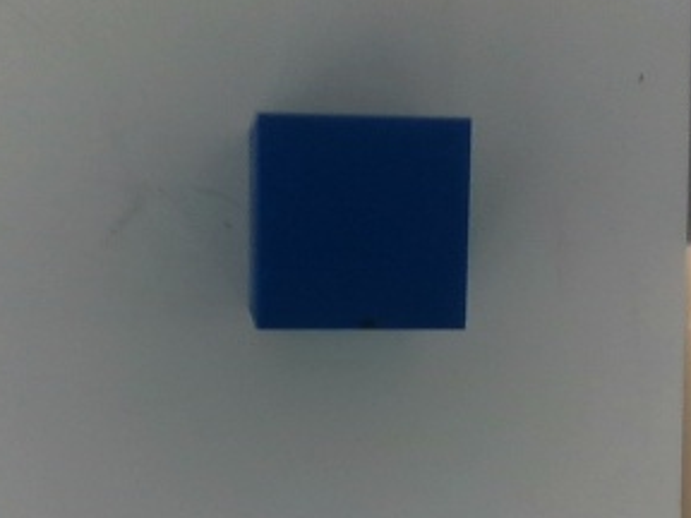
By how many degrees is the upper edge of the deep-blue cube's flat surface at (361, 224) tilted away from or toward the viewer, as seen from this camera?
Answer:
away by 3°
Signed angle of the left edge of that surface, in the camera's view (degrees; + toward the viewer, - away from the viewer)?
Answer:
6
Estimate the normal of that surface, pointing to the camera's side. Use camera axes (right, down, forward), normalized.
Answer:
[0.08, -0.01, -1.00]
